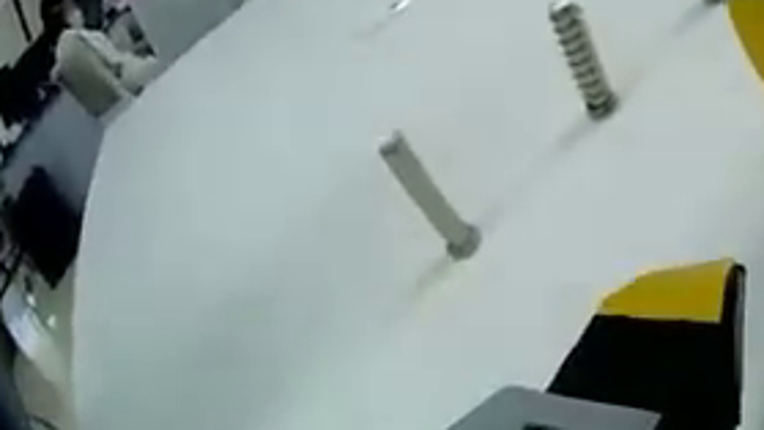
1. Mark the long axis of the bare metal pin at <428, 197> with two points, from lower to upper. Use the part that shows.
<472, 253> and <387, 139>
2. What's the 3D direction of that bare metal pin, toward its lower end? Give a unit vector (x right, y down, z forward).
(0.57, 0.65, 0.51)
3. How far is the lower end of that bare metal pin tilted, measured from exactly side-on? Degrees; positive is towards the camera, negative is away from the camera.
-33
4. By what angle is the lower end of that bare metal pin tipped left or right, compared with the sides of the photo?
37 deg right
